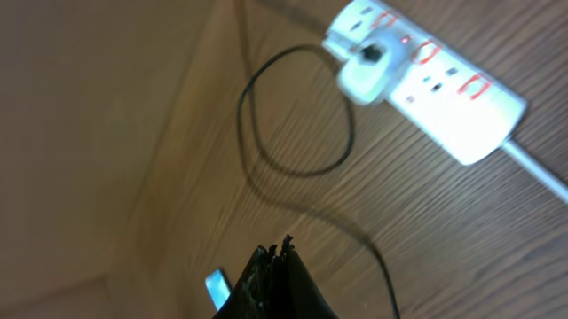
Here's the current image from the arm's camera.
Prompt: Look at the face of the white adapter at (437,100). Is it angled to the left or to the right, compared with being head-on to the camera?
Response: To the left

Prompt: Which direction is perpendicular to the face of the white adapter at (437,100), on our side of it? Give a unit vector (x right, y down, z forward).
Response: x=-0.66, y=0.15, z=-0.73

